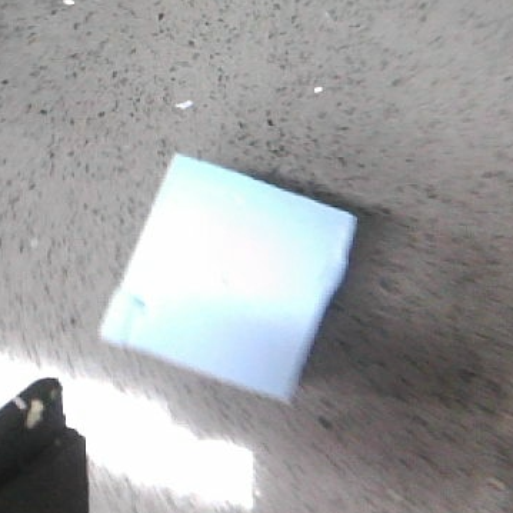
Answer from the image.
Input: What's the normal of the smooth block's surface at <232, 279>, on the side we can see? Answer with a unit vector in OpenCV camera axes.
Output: [-0.03, -0.07, -1.00]
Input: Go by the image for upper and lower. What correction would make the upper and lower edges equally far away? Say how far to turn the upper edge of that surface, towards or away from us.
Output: Turn it towards us by 2°
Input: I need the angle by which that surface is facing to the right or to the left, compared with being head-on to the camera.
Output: To the left by 4°
